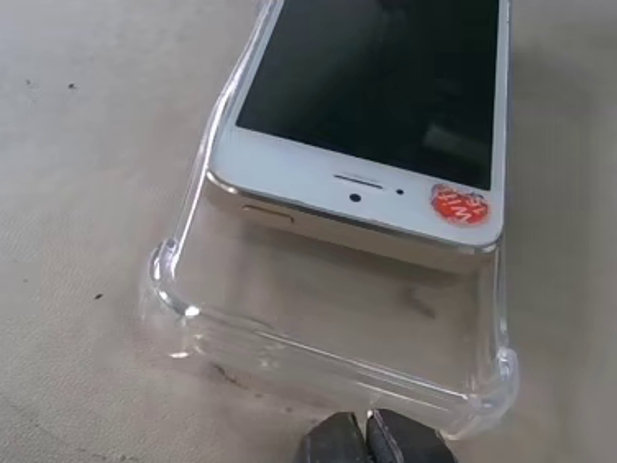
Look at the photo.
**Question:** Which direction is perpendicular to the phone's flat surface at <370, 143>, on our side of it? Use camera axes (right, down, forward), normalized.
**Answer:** [0.14, -0.69, -0.72]

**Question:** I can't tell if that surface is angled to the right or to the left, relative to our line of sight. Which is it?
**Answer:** Right.

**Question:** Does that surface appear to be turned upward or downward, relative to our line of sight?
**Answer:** Up.

